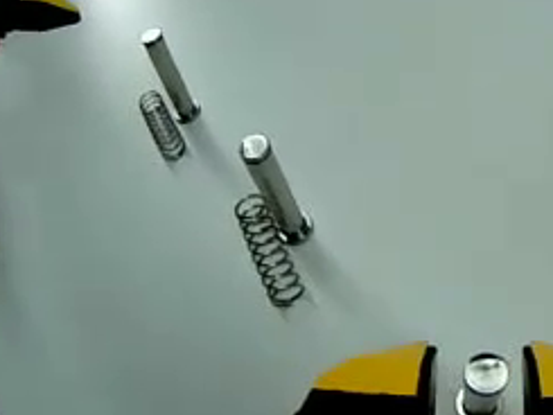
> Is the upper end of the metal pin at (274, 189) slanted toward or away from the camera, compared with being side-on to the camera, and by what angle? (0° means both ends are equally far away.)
52° toward.
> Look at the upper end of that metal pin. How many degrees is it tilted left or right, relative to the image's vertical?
27° left.
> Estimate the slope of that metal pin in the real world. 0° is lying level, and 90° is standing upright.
89°.
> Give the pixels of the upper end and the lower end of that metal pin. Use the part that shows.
(248, 136) and (302, 241)
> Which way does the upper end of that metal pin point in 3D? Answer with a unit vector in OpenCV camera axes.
[-0.29, -0.53, -0.80]
